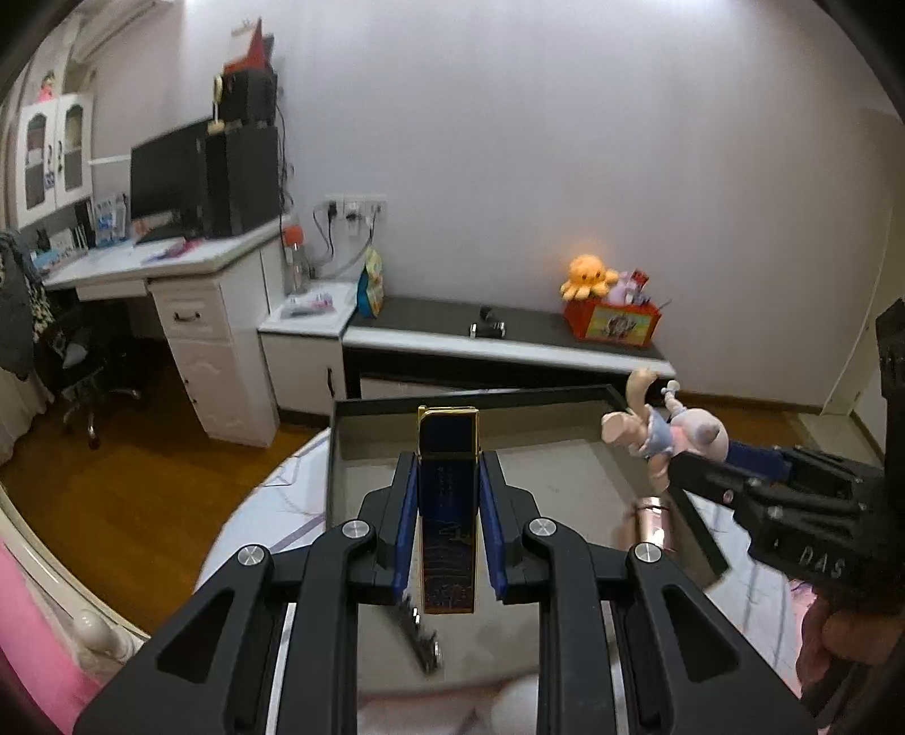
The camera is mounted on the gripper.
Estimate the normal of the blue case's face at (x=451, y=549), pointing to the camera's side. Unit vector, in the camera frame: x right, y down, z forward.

[0.06, -0.01, -1.00]

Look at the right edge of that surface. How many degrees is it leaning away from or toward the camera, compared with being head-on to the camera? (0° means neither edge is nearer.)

4° away from the camera

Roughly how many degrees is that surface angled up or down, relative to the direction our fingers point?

15° up

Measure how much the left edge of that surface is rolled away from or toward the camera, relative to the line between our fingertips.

2° toward the camera

